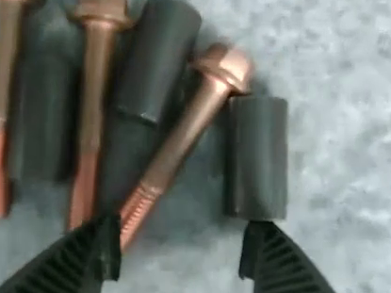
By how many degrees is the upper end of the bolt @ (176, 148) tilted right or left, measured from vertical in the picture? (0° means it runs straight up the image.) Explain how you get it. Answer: Ends: upper (239, 50); lower (115, 244)
Result: 33 degrees right
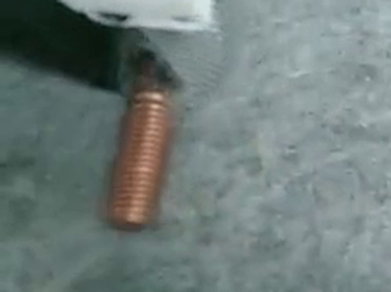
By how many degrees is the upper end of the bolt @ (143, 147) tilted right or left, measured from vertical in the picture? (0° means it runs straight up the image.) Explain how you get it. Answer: Ends: upper (156, 63); lower (130, 230)
Result: 9 degrees right
